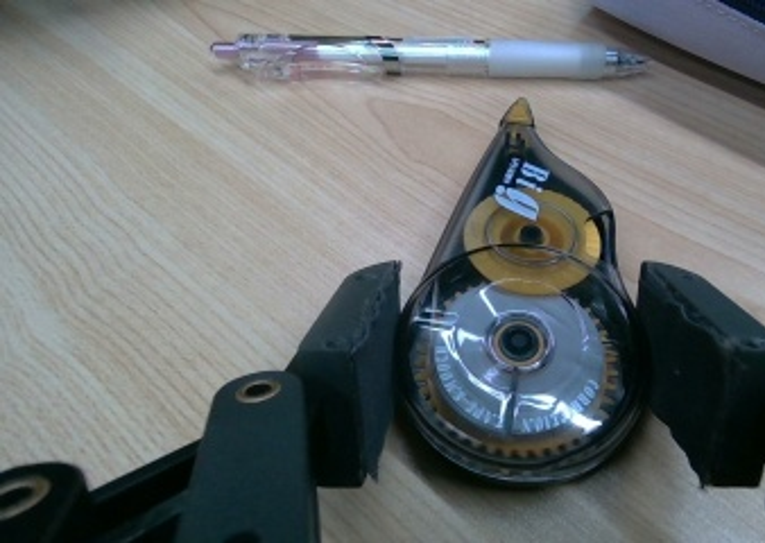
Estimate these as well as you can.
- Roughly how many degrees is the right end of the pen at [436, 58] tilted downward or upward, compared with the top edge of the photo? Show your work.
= Ends: right [646, 61]; left [212, 56]
Result: 1° downward
